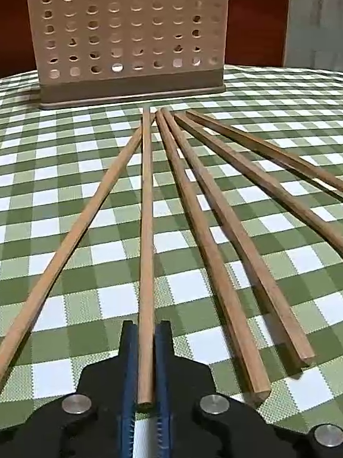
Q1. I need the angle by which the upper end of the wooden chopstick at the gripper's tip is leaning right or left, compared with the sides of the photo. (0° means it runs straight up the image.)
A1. 0 degrees.

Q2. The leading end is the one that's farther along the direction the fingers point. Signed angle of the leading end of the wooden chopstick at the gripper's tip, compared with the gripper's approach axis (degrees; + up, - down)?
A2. 24

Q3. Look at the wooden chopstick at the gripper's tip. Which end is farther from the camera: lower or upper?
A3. The upper end.

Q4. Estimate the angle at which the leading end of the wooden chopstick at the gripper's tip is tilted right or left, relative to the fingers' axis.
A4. Right by 1 degree.

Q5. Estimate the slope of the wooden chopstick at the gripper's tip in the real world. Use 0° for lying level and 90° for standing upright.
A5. 2 degrees.

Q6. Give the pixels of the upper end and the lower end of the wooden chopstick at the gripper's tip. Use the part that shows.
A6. (x=146, y=108) and (x=146, y=407)

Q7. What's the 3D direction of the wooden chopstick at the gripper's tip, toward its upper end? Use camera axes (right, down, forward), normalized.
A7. [-0.05, -0.61, 0.79]

